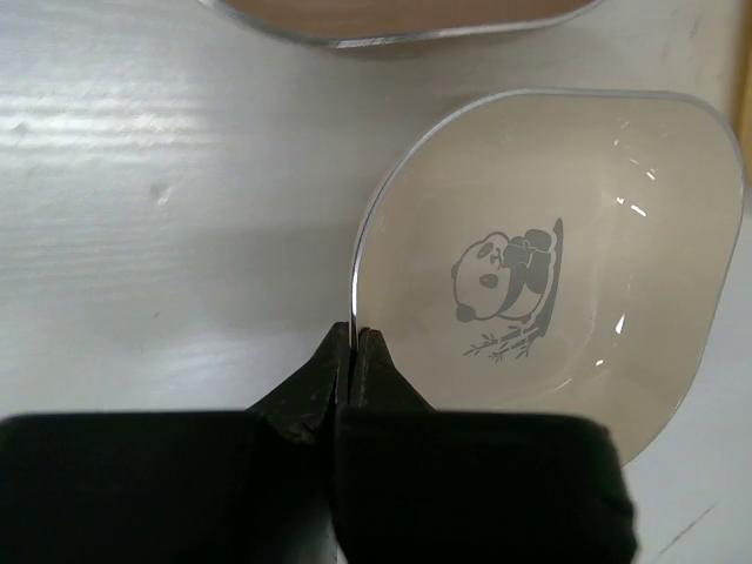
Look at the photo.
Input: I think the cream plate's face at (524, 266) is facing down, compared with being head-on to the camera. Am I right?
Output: yes
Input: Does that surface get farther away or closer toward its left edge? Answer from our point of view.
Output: closer
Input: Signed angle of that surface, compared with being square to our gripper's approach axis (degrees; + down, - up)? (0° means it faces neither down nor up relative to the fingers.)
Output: -31
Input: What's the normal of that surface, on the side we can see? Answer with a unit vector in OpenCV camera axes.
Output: (0.26, 0.31, -0.91)
